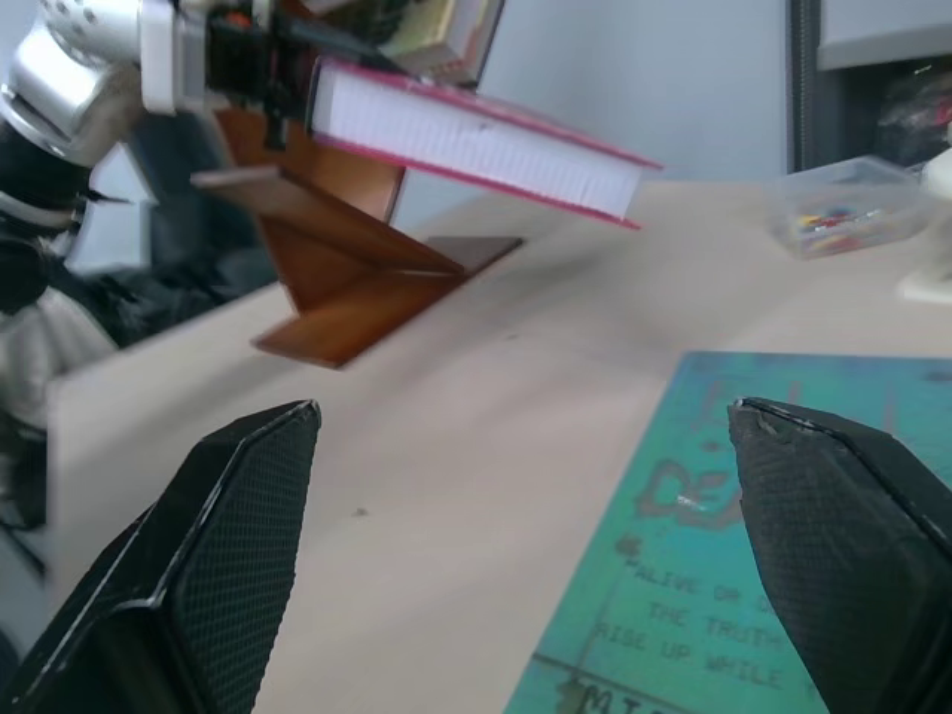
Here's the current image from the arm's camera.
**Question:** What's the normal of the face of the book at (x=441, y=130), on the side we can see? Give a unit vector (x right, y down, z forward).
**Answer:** (-0.03, 0.37, -0.93)

